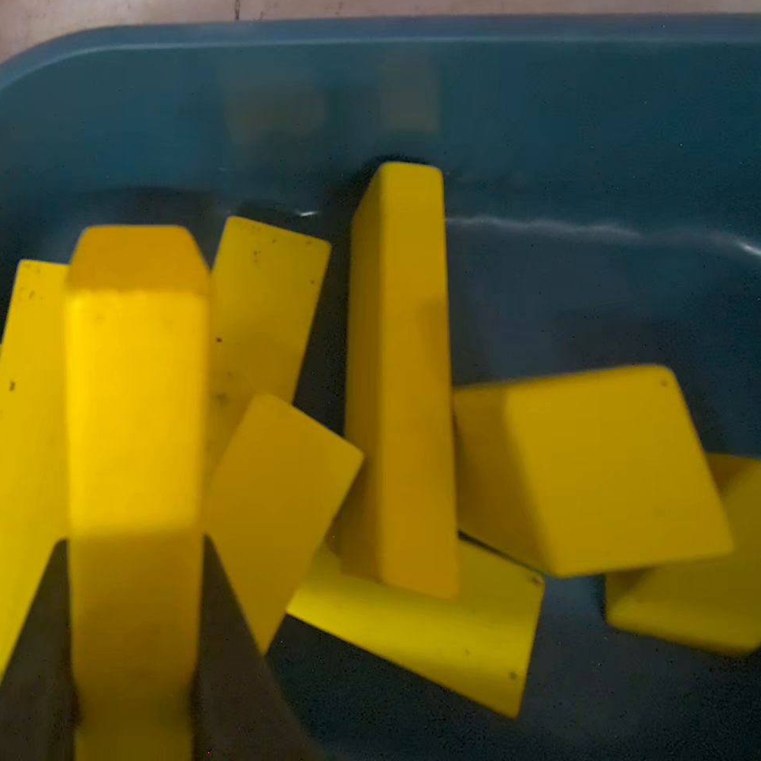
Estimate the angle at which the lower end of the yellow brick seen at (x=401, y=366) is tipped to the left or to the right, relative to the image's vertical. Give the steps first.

Ends: lower (x=404, y=589); upper (x=398, y=161)
Result: to the right by 1°

